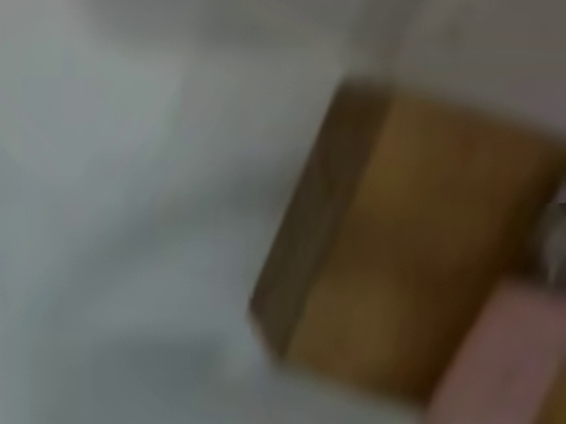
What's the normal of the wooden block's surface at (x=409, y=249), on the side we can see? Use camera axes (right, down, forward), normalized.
x=0.10, y=0.08, z=-0.99
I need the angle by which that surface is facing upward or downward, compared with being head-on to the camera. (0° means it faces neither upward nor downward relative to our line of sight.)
7° down
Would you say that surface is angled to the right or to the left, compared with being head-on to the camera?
Right
